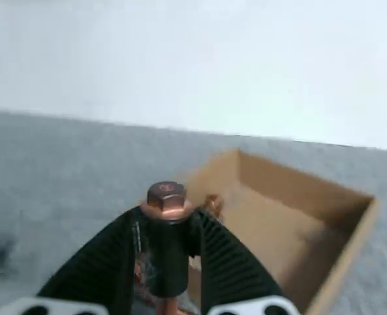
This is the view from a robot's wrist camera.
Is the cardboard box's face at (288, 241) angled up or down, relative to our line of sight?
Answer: Up.
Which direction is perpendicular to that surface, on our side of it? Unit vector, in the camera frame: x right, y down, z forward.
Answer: (-0.02, -0.87, -0.50)
